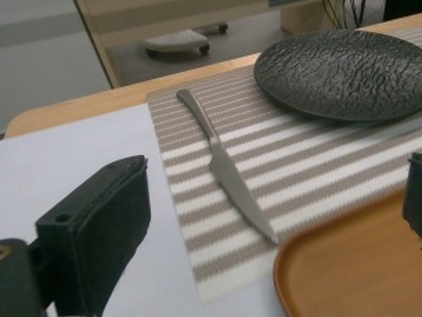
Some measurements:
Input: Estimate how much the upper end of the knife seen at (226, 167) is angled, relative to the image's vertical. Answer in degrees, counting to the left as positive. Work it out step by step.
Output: Ends: upper (185, 87); lower (268, 248)
Result: 27
